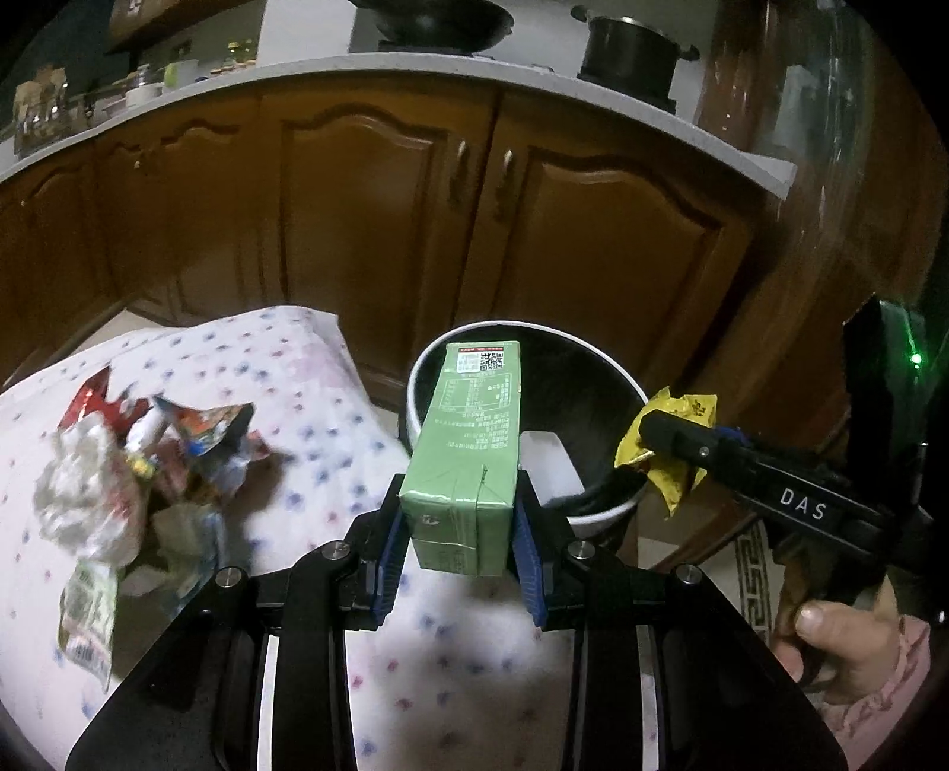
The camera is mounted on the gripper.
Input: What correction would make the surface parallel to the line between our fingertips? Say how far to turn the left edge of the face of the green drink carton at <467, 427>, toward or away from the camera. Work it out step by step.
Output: Normal (right, down, forward): [-0.03, -0.78, -0.62]
Line between the fingertips: [1.00, 0.01, 0.06]
Result: Turn it 4° toward the camera
